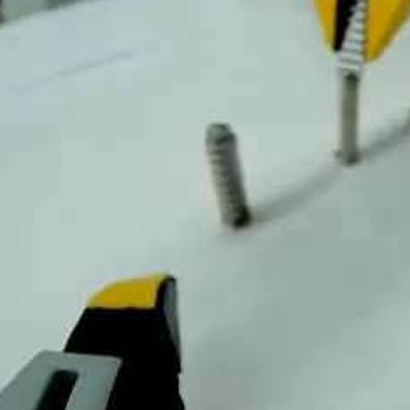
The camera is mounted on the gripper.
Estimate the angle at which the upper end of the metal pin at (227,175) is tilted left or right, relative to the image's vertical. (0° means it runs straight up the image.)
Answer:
Left by 10°
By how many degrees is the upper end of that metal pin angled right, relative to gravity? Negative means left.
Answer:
2
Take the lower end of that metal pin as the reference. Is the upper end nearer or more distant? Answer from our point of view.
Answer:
Nearer
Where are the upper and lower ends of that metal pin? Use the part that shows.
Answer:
(218,123) and (237,227)
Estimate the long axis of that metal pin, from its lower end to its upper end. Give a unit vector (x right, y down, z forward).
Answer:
[-0.18, -0.73, -0.66]
